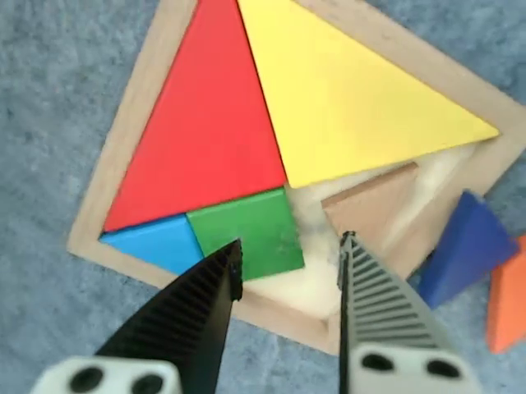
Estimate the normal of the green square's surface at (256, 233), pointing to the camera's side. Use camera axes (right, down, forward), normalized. (0.01, 0.47, -0.88)
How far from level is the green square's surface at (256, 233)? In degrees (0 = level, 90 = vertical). 1°
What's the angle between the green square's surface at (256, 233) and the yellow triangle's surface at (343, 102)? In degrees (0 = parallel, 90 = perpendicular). 2°
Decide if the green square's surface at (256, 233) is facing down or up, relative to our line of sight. Down
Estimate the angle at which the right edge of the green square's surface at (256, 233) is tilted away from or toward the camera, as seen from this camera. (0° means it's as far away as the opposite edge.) Toward by 1°
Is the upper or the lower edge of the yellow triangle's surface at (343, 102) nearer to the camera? Upper
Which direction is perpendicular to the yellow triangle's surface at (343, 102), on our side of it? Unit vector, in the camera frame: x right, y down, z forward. (0.01, 0.44, -0.90)
